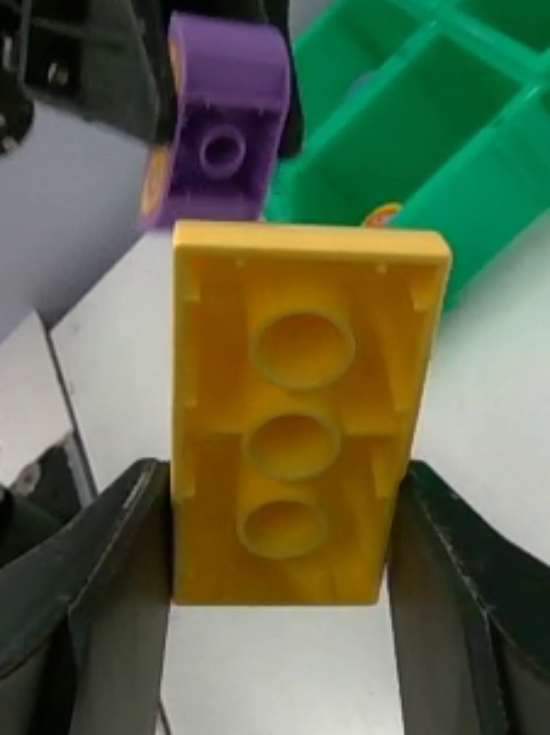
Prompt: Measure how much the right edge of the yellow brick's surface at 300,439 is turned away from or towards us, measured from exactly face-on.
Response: 5° away from us

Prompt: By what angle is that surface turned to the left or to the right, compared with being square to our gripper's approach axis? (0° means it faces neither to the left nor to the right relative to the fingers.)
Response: 4° to the right

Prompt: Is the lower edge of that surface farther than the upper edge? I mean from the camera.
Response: yes

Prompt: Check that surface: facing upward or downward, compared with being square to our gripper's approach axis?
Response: upward

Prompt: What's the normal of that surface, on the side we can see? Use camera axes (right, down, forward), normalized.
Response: (0.04, 0.56, -0.83)

